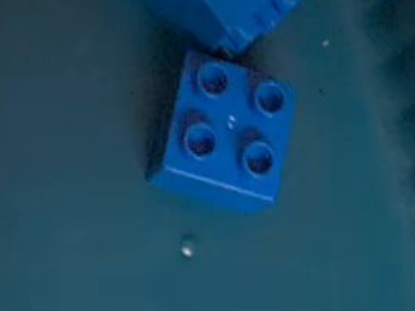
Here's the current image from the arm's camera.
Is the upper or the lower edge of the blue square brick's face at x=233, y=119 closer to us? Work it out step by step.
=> Normal (right, down, forward): x=0.29, y=-0.20, z=-0.93
Result: Lower.
